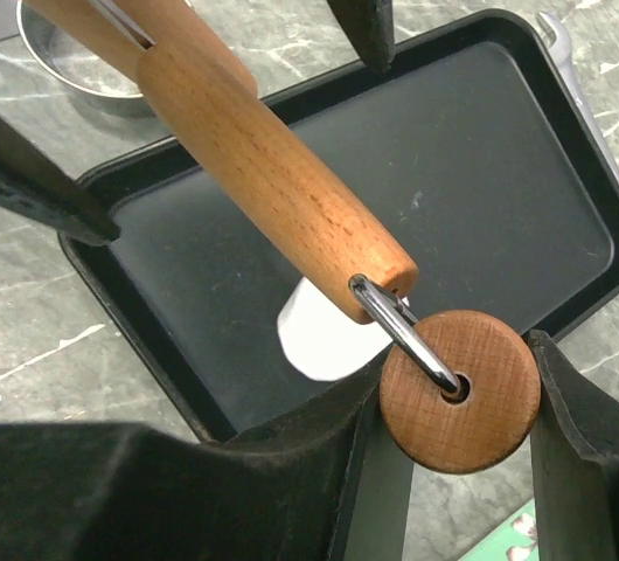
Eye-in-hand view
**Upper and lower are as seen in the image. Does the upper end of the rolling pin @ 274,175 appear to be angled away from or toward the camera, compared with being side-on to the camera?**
Away

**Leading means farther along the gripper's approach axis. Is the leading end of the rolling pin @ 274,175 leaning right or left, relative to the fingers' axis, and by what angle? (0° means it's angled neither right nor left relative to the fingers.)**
Left by 49°

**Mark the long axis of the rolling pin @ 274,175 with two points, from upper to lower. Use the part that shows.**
110,6 and 398,303

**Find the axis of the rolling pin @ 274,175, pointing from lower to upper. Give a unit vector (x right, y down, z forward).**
x=-0.61, y=-0.69, z=0.39

